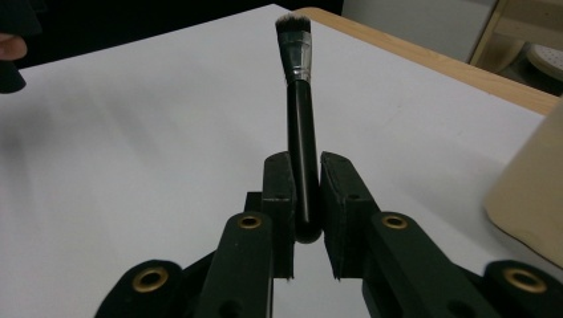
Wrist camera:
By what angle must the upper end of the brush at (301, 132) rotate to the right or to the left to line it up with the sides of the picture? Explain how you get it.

Ends: upper (292, 14); lower (309, 243)
Result: Turn it right by 4°

